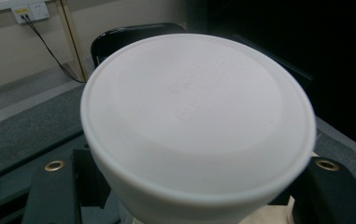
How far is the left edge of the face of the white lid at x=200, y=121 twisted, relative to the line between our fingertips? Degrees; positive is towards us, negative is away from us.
1
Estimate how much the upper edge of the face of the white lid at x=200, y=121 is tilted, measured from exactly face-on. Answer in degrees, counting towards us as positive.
-34
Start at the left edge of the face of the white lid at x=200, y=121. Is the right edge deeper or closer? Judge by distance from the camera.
deeper
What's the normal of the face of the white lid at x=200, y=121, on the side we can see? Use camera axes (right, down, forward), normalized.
[0.09, -0.59, -0.80]
